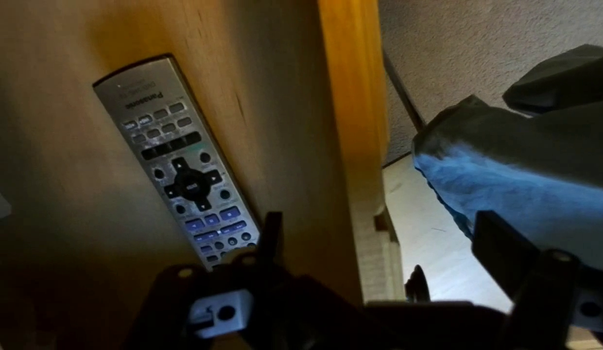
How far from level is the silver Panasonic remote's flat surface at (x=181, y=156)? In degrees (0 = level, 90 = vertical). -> 3 degrees.
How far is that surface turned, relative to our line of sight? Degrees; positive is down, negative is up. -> 22
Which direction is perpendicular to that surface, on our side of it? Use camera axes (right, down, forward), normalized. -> x=-0.03, y=0.41, z=-0.91
